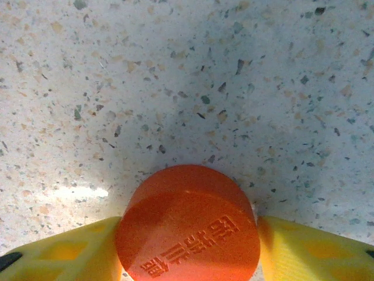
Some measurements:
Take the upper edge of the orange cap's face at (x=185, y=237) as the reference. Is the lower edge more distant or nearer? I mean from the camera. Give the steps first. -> Normal (right, down, forward): [-0.04, 0.33, -0.94]
Result: More distant.
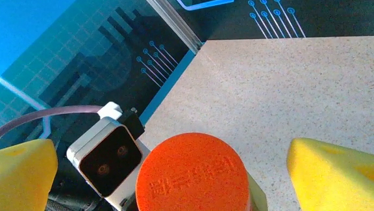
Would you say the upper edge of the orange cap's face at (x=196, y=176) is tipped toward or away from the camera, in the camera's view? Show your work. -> Normal (right, down, forward): [-0.14, -0.67, -0.73]
Result: Away from the camera.
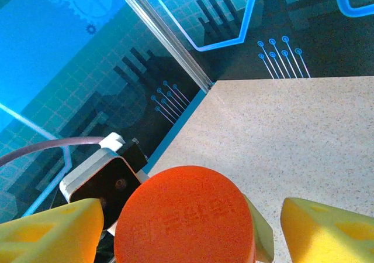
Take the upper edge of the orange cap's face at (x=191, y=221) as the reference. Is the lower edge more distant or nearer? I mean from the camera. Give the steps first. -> Normal (right, down, forward): [-0.18, -0.70, -0.69]
Result: Nearer.
